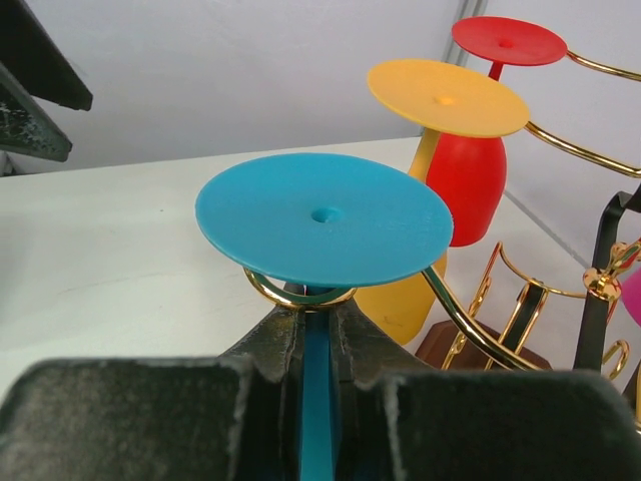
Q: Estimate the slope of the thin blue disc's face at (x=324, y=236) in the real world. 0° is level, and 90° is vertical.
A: 7°
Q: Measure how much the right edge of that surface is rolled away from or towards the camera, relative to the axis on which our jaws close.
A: away by 2°
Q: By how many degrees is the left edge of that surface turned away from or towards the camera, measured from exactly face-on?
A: towards by 5°
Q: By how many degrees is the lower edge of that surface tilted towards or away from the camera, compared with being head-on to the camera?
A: towards by 53°
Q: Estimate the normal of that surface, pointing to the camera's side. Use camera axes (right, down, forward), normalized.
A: [0.04, -0.79, -0.61]
